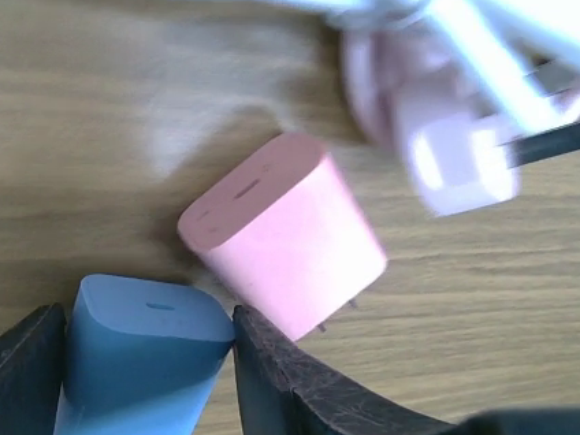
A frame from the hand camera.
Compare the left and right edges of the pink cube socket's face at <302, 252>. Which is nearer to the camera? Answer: the left edge
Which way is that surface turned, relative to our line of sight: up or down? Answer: down
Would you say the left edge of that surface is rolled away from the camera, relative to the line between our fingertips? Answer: no
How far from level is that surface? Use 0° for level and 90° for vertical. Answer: 3°
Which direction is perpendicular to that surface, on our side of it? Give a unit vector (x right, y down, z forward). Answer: x=0.44, y=0.31, z=-0.84
